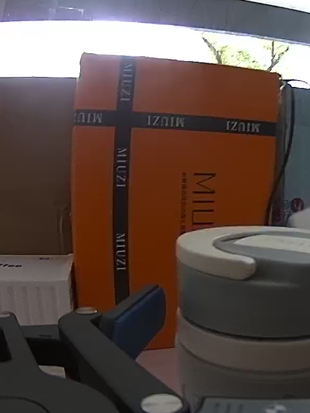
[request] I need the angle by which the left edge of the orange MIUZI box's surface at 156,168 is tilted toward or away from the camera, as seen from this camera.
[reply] 11° toward
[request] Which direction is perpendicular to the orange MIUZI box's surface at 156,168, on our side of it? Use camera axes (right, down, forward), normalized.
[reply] x=0.19, y=0.14, z=-0.97
